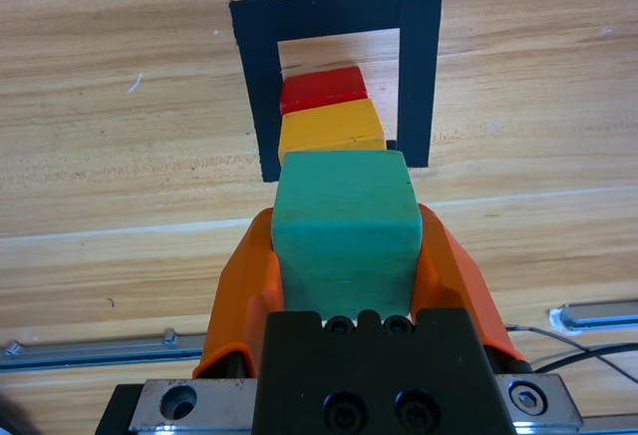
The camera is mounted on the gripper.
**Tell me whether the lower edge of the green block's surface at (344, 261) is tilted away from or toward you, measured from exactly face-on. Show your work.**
Normal (right, down, forward): (-0.02, 0.58, -0.82)
Result: away

